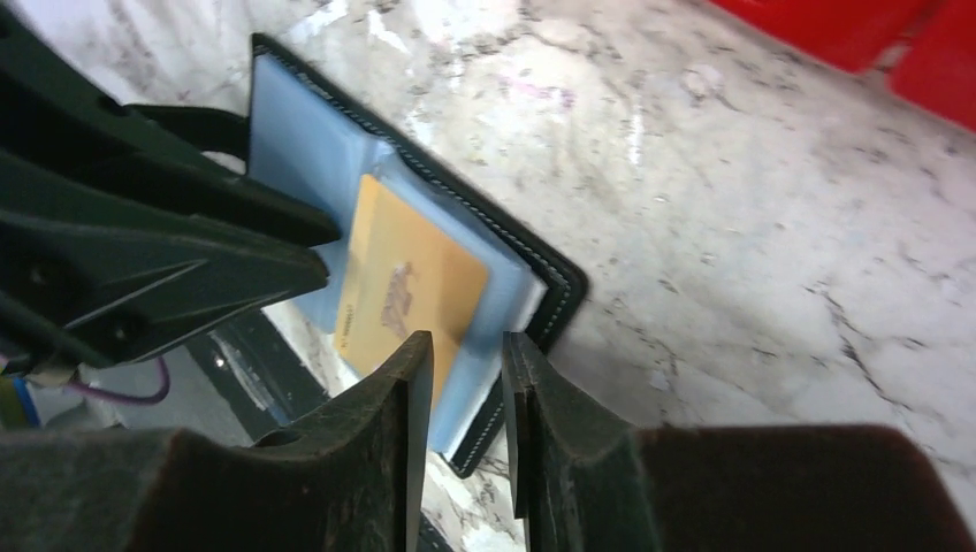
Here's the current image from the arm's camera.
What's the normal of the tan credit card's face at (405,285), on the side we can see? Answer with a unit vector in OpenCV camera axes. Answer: [-0.59, 0.30, -0.75]
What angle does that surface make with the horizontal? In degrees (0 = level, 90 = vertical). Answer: 3 degrees
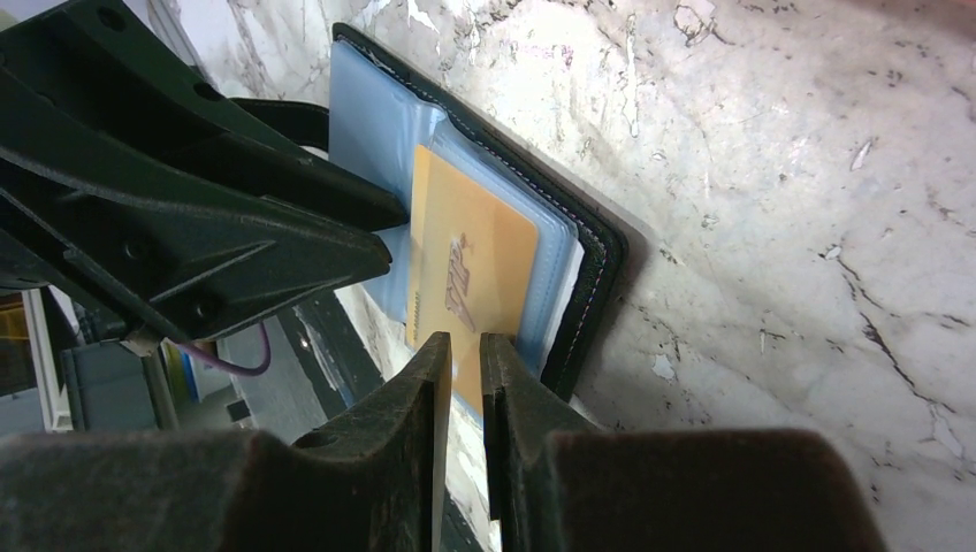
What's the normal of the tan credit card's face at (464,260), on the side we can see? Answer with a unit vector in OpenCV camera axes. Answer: [-0.79, 0.20, -0.59]
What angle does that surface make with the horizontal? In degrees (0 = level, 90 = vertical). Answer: 3 degrees
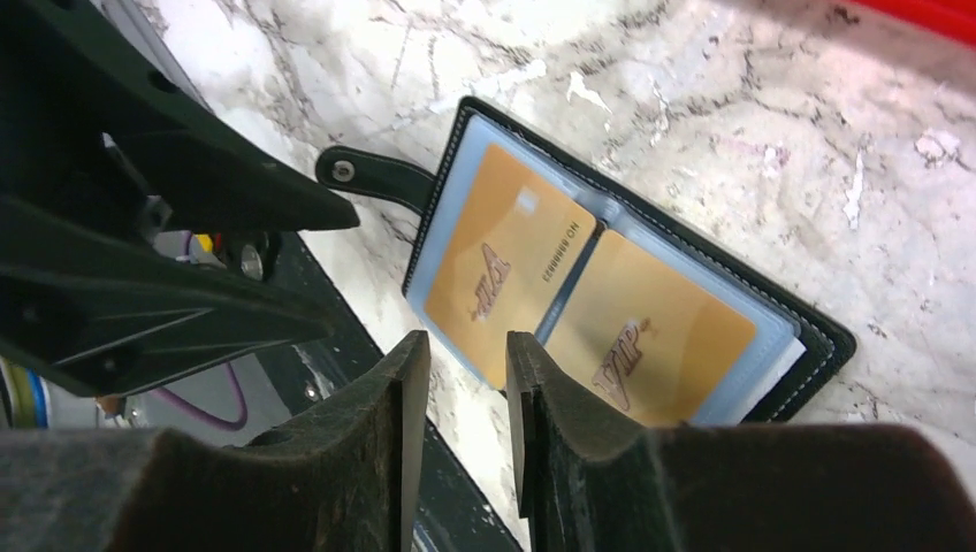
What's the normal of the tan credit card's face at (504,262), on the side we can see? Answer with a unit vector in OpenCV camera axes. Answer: [-0.66, 0.17, -0.73]
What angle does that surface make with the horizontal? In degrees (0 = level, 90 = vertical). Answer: 0 degrees
